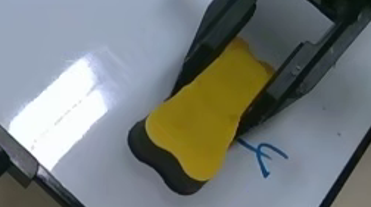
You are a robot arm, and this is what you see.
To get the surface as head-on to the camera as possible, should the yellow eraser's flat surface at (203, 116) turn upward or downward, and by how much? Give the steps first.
Normal (right, down, forward): (0.36, -0.43, -0.83)
Result: turn it down by 26 deg
